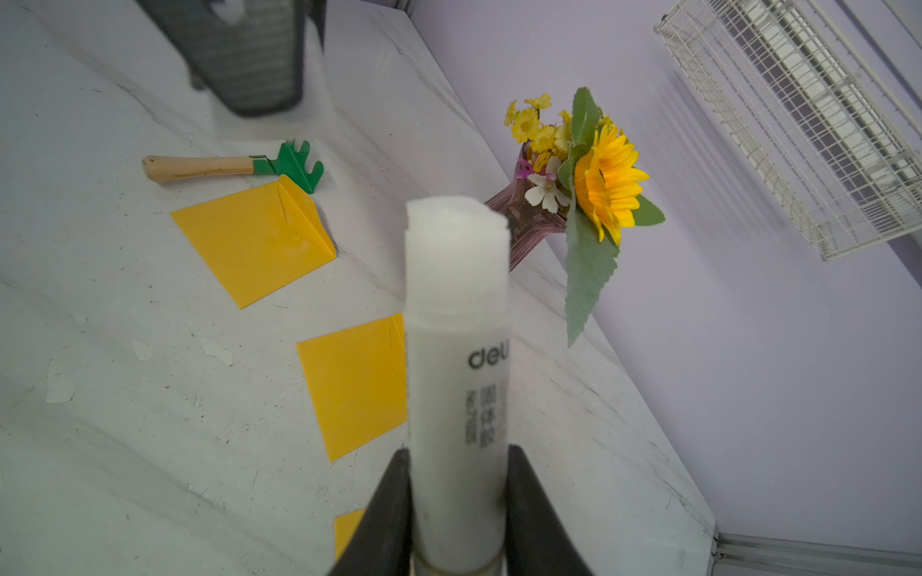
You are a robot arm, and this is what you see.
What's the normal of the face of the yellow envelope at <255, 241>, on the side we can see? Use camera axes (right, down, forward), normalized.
[0.53, -0.40, -0.75]
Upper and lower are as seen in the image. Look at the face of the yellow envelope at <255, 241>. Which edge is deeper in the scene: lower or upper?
the upper edge
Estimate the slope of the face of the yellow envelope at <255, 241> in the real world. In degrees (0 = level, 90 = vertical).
1°
